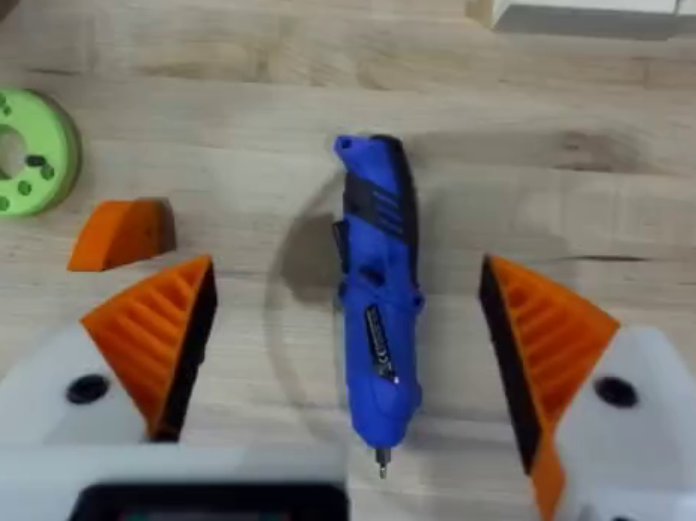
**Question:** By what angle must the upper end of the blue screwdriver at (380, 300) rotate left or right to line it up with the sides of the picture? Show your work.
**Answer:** Ends: upper (378, 134); lower (383, 478)
Result: turn it 1 degree right

